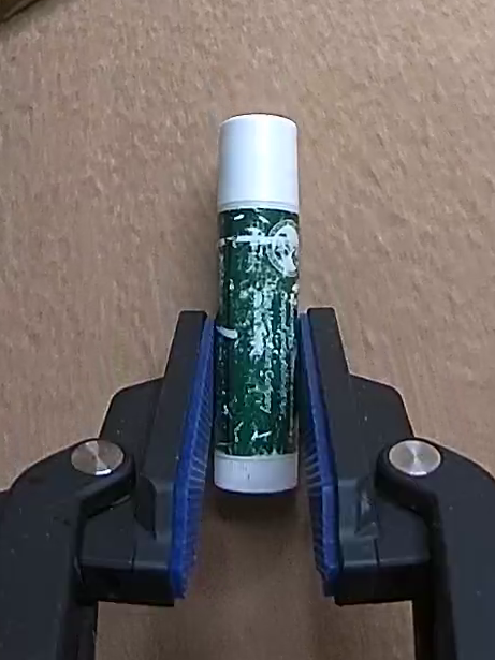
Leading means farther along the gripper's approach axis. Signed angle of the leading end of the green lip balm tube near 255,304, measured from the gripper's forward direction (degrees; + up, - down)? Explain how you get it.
Ends: upper 258,114; lower 251,493
Axis, lower to upper (right, down, forward): x=0.02, y=-1.00, z=-0.05
Fingers: x=0.01, y=-0.49, z=0.87
Result: 63
